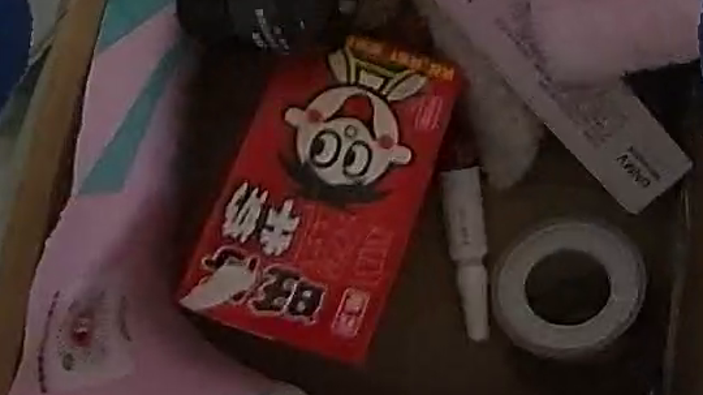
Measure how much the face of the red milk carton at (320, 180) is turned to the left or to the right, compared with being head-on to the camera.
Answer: 3° to the right
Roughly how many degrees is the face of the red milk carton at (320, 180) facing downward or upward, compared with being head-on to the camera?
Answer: 3° downward
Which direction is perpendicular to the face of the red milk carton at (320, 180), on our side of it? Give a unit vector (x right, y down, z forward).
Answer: x=0.09, y=0.07, z=-0.99
